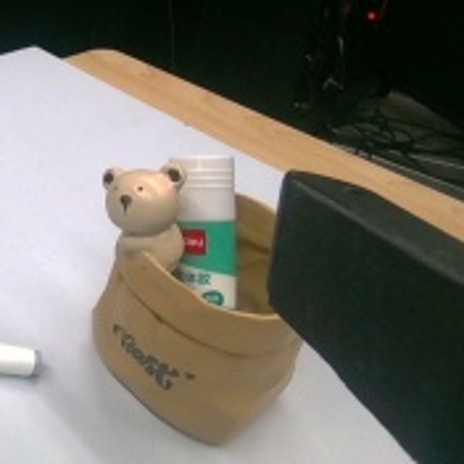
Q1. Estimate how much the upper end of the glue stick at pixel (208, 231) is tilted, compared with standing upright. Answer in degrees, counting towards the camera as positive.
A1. -28

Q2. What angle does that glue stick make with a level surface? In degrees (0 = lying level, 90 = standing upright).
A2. 58 degrees.

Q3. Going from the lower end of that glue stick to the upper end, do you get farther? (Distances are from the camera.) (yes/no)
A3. No.

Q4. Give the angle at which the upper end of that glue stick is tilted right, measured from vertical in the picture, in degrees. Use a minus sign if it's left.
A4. -2

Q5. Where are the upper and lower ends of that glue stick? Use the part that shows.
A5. (205, 157) and (211, 306)

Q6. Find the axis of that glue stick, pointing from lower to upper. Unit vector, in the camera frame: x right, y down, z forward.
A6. [-0.02, -0.99, -0.14]

